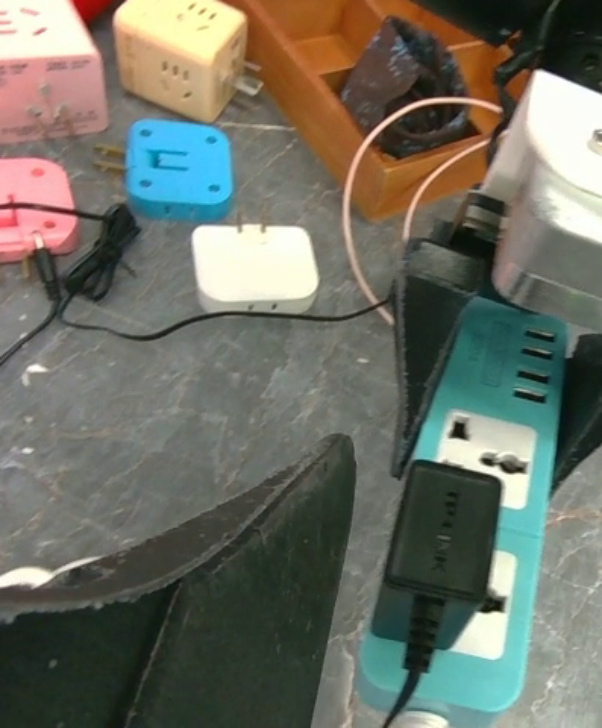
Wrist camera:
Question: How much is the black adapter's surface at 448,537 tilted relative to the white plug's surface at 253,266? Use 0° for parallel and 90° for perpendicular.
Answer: 10 degrees

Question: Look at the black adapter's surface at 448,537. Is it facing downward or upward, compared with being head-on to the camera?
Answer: Up

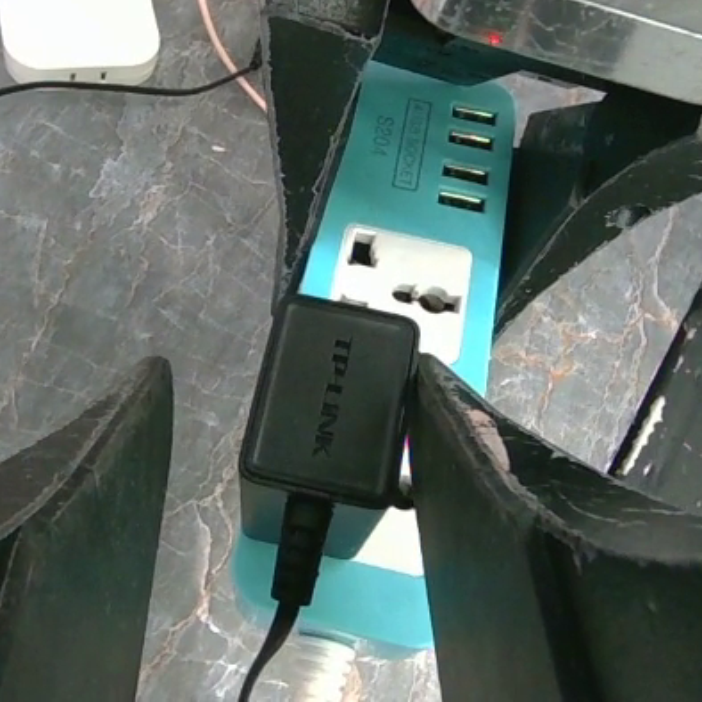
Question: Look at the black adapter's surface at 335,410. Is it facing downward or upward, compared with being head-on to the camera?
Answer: Up

